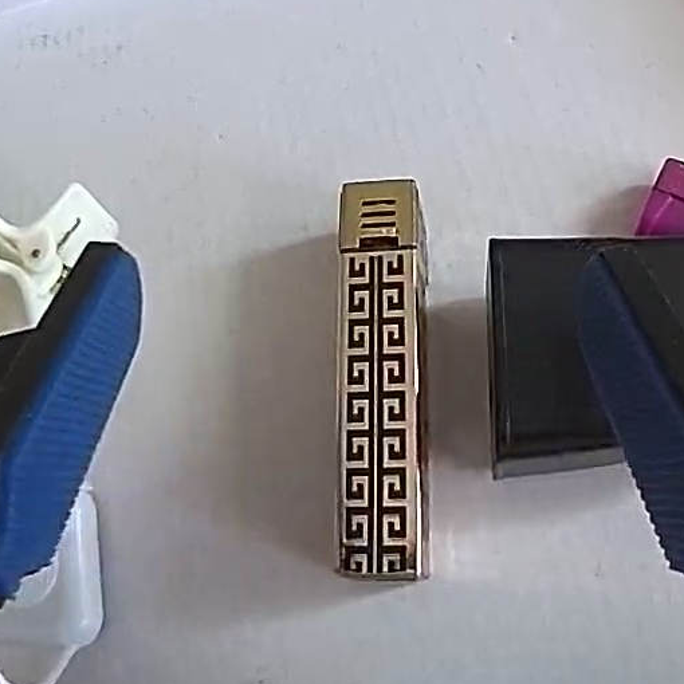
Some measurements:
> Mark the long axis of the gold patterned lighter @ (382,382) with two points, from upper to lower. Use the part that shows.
(382,179) and (381,583)
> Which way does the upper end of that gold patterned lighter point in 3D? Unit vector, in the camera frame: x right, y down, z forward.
x=0.02, y=-0.96, z=0.29
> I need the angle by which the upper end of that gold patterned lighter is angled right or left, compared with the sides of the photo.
0°
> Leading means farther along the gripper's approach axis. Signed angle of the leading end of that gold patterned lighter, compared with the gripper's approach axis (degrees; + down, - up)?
-37
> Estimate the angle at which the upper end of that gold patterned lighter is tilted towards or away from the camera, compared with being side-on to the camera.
away from the camera by 15°
